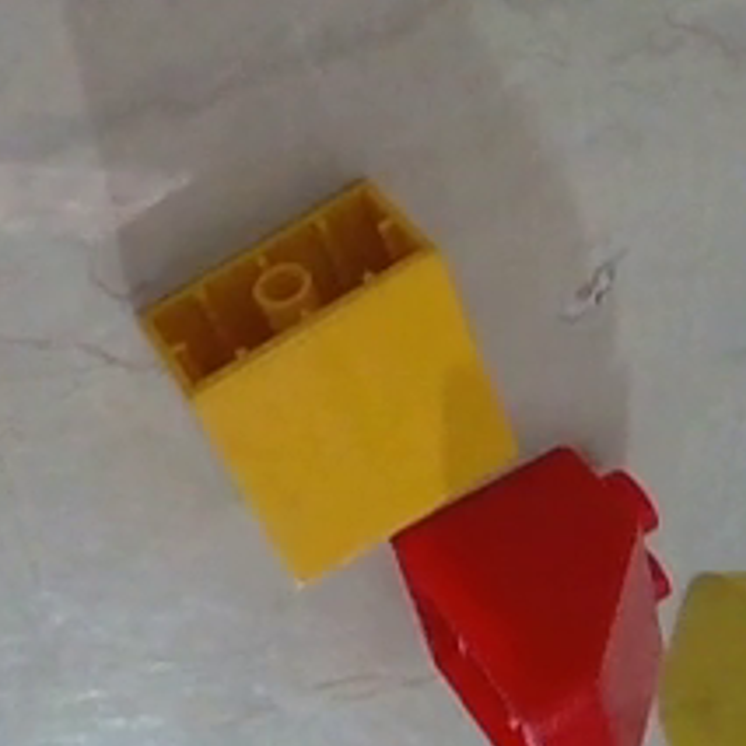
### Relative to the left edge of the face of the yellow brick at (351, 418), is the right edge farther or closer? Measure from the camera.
Farther.

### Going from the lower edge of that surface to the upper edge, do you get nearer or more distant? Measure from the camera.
Nearer.

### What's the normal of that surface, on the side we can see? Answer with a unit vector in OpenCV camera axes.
(0.47, 0.60, -0.65)

